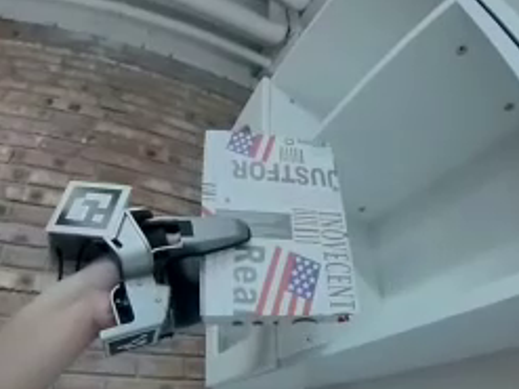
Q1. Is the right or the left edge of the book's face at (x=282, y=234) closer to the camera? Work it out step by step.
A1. Normal (right, down, forward): [0.17, -0.60, -0.78]
Result: Left

